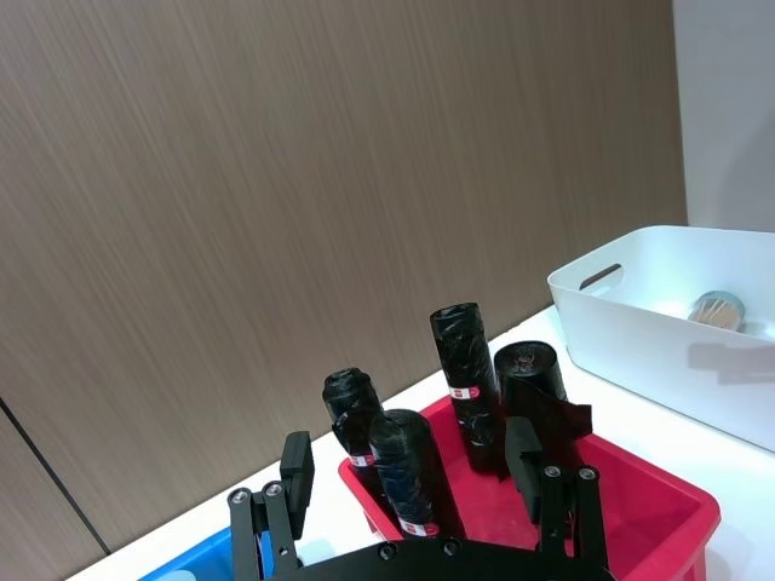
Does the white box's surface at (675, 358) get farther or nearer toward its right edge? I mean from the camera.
nearer
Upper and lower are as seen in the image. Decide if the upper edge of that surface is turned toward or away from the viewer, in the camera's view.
toward
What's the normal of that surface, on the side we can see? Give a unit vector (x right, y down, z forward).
x=-0.84, y=0.46, z=-0.28
